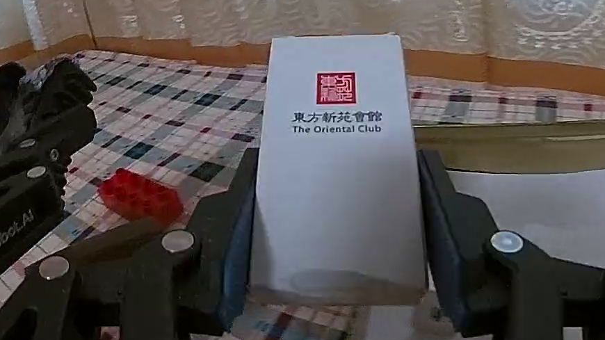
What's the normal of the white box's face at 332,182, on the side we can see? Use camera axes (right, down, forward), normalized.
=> x=-0.10, y=-0.40, z=-0.91
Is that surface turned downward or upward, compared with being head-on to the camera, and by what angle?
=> 22° up
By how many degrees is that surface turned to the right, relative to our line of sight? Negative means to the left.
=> -2
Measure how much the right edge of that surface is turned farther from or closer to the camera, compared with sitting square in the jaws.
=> 2° closer
